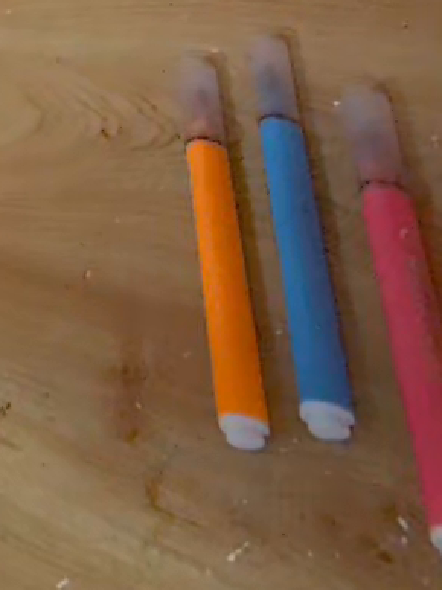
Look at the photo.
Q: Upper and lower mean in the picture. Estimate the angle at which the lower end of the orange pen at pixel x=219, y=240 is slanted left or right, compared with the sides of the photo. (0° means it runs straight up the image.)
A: 7 degrees right
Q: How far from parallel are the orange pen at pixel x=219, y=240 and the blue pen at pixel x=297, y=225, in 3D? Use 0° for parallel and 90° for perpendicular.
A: 2 degrees
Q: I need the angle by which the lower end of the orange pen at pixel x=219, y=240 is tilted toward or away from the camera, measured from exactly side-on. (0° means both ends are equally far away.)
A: 29 degrees toward the camera
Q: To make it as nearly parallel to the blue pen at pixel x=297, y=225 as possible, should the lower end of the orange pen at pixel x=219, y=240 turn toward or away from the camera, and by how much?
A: turn it 1 degree away from the camera
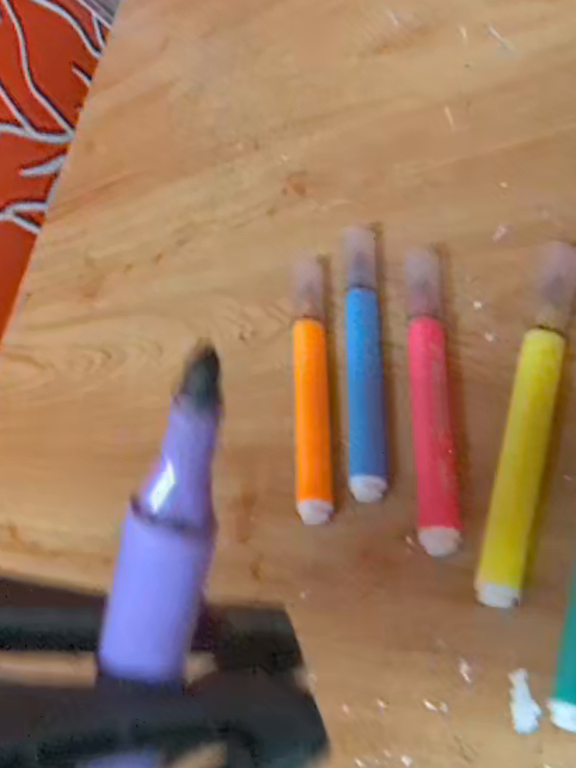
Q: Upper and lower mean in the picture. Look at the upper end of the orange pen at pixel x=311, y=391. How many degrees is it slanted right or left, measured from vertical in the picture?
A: 2 degrees left
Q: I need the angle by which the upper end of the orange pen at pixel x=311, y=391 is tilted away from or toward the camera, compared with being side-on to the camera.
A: 36 degrees away from the camera
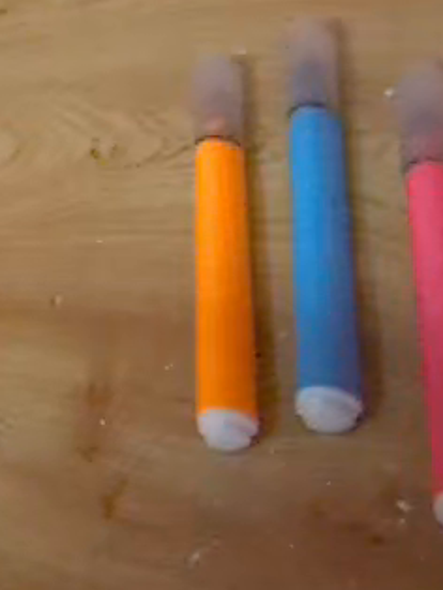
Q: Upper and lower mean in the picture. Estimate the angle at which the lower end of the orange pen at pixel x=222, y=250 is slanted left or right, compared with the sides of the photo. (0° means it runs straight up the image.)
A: 1 degree right
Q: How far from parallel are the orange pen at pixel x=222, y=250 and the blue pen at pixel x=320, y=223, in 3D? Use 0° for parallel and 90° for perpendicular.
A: 2 degrees
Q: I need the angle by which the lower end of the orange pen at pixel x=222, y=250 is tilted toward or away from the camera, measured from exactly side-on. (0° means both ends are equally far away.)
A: 39 degrees toward the camera
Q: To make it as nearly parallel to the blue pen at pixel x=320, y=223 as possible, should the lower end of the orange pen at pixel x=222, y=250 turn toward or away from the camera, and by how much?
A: turn it 1 degree away from the camera
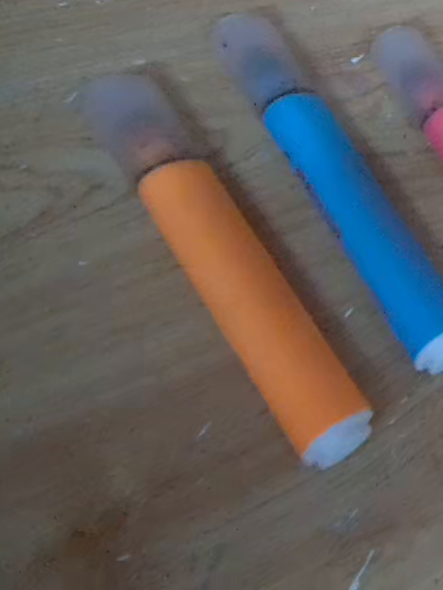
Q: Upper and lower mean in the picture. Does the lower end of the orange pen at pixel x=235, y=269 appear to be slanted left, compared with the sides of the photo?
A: no
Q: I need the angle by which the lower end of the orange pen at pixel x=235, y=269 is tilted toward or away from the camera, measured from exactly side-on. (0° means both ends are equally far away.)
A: 29 degrees toward the camera
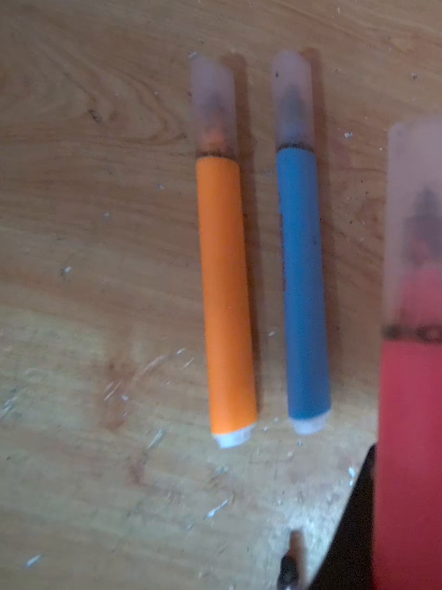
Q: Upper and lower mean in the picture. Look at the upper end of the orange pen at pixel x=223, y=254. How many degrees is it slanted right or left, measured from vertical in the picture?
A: 3 degrees left
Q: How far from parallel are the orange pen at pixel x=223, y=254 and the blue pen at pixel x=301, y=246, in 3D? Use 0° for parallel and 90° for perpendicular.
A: 1 degree
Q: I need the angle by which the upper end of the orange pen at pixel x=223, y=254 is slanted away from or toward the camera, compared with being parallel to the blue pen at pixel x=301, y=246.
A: 1 degree away from the camera
